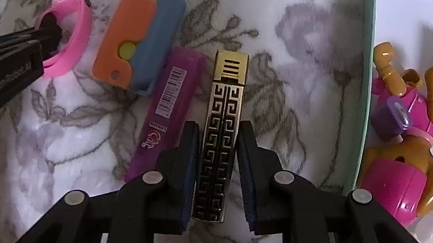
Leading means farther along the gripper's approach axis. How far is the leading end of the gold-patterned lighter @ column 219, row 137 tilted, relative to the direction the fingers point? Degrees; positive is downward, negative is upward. -61
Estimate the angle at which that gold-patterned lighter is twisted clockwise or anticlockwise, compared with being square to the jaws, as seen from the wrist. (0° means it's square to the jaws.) clockwise by 10°
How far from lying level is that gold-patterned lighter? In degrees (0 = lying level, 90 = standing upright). 3°
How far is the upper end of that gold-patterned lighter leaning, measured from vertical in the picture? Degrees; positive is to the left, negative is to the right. -9
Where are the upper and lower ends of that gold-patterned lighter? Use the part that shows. column 232, row 51 and column 206, row 222
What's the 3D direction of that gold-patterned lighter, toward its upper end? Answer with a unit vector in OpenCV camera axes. (0.15, -0.99, 0.01)
